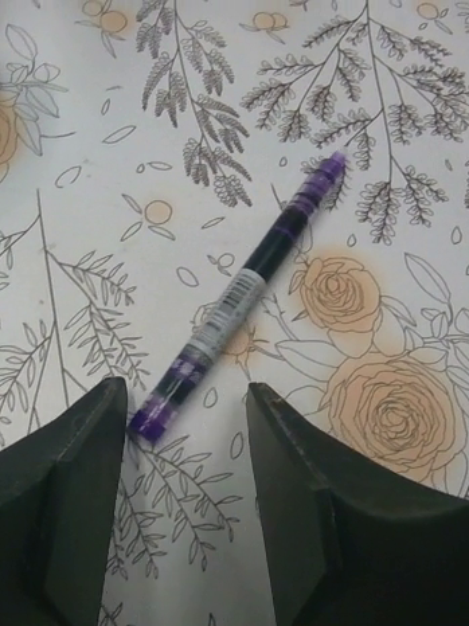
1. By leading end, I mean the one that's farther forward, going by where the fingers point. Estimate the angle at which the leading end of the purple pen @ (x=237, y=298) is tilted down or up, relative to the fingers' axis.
16° up.
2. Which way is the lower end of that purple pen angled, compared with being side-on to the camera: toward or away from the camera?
Toward.
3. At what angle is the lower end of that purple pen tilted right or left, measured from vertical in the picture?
35° left.
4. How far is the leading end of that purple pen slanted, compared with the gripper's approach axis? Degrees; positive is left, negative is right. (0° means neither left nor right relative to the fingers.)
-34
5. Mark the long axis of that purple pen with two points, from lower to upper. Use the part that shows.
(x=140, y=436) and (x=340, y=152)
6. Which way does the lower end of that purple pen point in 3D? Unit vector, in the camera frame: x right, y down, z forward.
x=-0.52, y=0.75, z=-0.40
